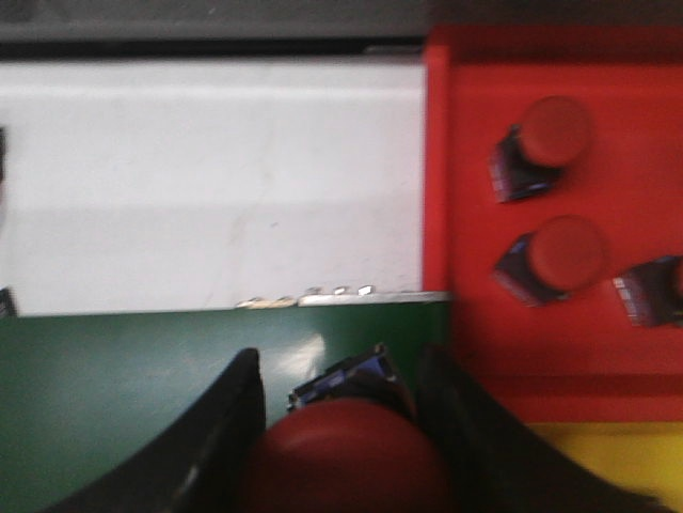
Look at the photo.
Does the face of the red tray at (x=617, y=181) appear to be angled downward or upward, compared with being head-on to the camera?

up

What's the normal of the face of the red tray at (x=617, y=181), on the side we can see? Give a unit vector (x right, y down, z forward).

(-0.03, -0.18, -0.98)

